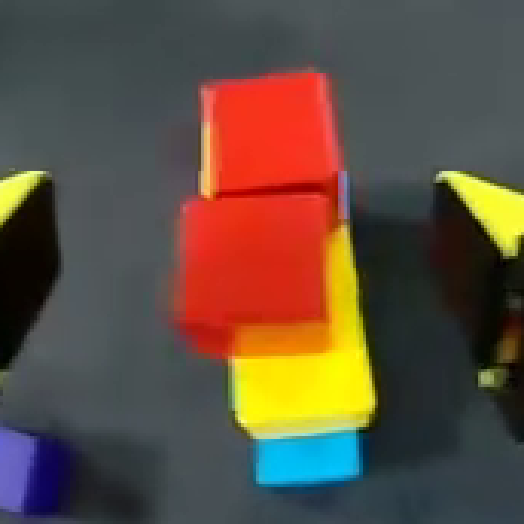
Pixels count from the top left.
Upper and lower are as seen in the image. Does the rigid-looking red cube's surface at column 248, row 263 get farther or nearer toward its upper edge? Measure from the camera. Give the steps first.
Normal (right, down, forward): (-0.12, -0.34, -0.93)
Result: Farther.
